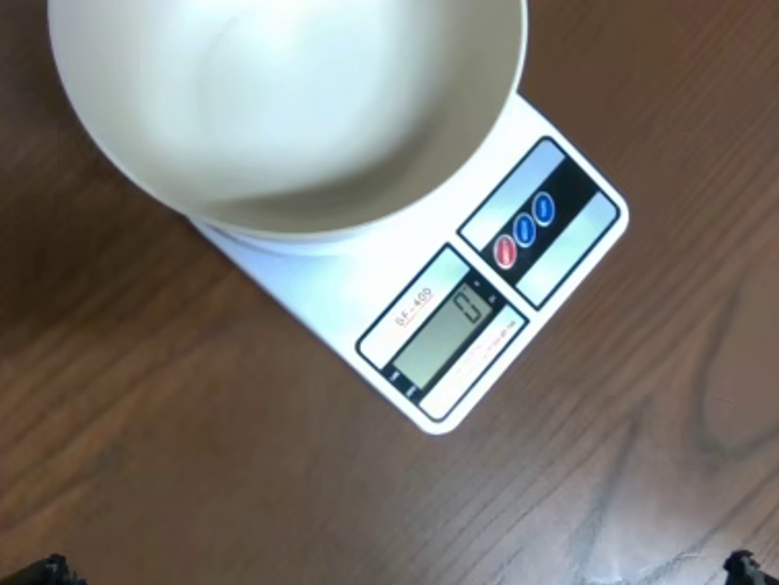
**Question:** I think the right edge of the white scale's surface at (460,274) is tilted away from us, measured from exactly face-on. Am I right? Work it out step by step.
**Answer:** Normal (right, down, forward): x=0.14, y=-0.12, z=-0.98
Result: Yep

